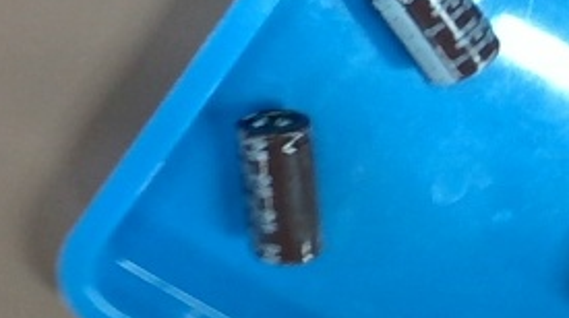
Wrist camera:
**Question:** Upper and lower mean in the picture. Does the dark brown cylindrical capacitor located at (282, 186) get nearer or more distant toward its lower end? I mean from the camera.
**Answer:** more distant

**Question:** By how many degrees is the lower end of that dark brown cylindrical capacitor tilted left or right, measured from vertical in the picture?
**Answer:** right by 9°

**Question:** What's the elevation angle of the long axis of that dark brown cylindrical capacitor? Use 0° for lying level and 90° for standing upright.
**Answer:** 1°

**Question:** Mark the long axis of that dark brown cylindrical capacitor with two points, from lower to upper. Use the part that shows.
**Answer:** (293, 264) and (270, 110)

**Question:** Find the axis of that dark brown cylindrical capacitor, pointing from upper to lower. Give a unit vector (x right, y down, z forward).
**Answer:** (0.12, 0.91, 0.40)

